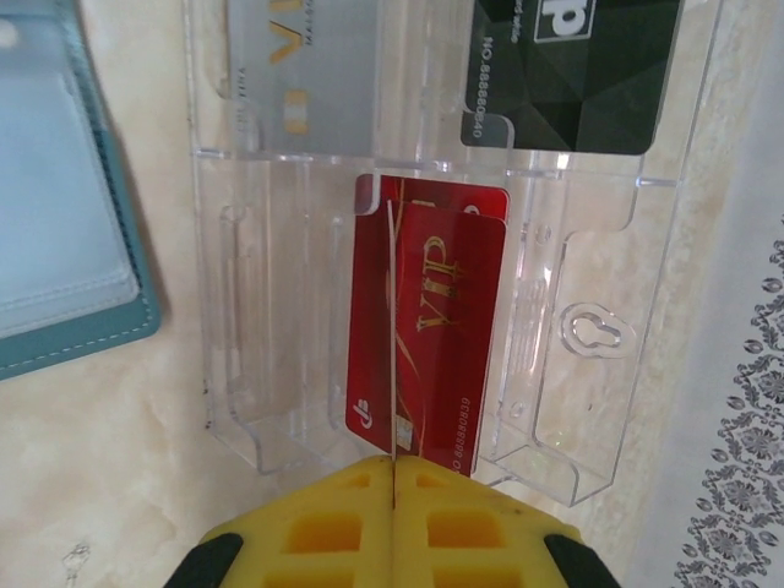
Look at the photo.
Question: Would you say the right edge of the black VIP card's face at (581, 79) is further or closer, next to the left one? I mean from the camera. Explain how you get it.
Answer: Normal (right, down, forward): (-0.64, 0.19, -0.75)
Result: closer

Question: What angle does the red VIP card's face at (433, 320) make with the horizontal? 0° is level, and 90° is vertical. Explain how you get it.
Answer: Normal (right, down, forward): (-0.65, 0.17, -0.74)
Up: (0.61, 0.26, -0.75)
Result: 78°

